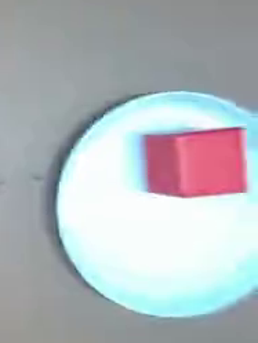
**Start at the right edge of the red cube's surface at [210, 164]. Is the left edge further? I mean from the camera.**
no

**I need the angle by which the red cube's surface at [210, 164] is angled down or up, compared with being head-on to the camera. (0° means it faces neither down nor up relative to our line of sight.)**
down by 5 deg

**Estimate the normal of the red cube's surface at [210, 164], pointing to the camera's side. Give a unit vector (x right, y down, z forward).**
[0.43, 0.08, -0.90]

